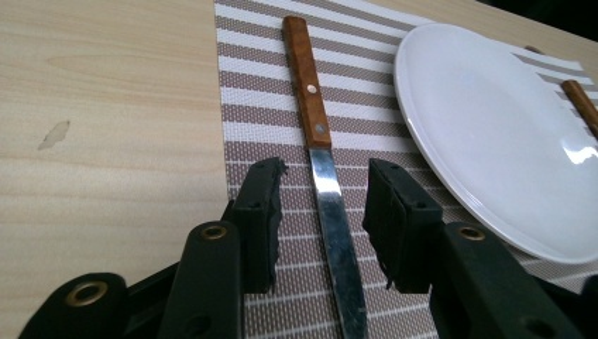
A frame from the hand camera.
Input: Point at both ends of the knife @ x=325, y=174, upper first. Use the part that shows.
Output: x=293, y=15 and x=357, y=338
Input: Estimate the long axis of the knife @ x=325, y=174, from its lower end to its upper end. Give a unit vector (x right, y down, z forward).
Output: x=-0.15, y=-0.91, z=0.38
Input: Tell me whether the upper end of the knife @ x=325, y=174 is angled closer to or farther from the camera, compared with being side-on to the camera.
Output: Farther from the camera.
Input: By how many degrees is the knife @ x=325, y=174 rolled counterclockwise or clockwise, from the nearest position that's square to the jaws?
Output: Counterclockwise by 11°.
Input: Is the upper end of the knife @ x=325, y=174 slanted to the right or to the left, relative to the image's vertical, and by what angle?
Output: To the left by 11°.
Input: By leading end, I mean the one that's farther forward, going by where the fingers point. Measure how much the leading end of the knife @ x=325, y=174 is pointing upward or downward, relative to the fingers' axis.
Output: Upward by 50°.
